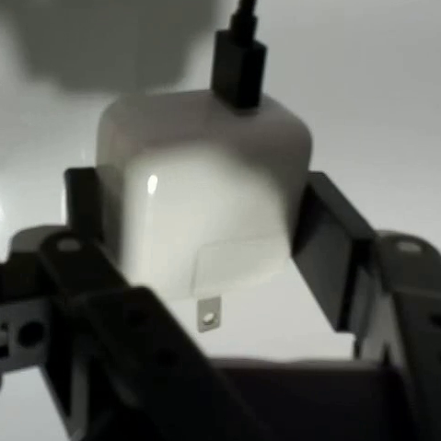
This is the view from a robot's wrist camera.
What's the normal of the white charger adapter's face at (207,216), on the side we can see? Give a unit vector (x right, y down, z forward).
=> (0.48, 0.38, -0.79)
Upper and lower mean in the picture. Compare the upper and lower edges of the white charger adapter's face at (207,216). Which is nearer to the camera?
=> The upper edge.
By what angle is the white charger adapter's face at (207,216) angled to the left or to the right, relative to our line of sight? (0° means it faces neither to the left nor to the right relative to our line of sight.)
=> To the right by 30 degrees.
